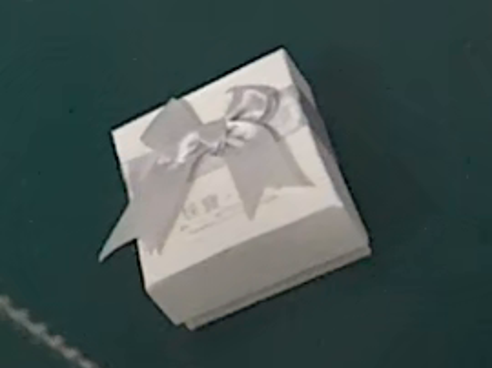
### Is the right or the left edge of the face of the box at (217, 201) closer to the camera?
right

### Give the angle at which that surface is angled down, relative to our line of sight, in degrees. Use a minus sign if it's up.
-34

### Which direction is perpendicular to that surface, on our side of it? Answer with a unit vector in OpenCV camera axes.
x=-0.36, y=-0.52, z=-0.77

